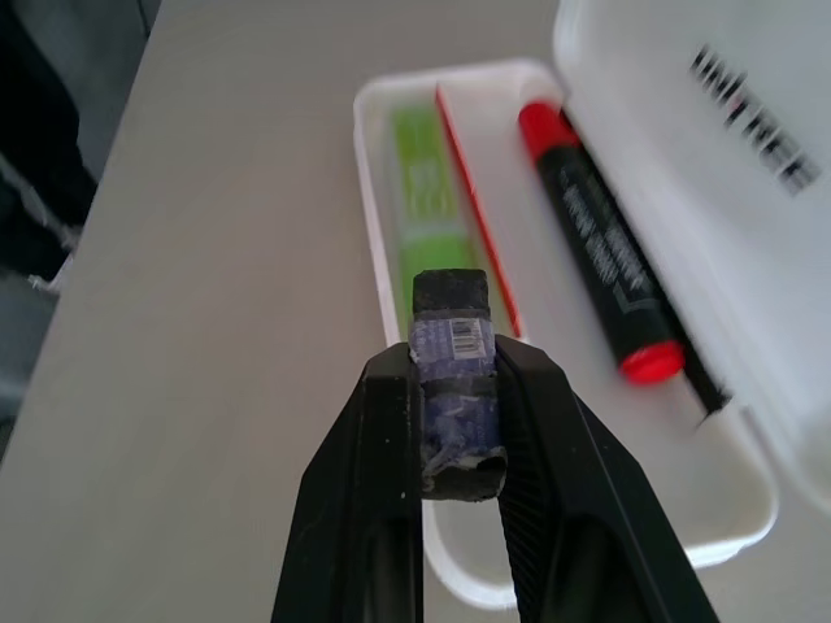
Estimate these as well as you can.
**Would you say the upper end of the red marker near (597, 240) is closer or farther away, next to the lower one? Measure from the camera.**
farther away

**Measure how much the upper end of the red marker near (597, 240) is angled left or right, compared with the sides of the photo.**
left by 23°

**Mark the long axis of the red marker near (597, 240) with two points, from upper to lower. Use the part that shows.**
(535, 100) and (658, 382)

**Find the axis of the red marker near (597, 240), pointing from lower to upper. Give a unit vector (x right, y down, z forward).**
[-0.14, -0.84, 0.53]

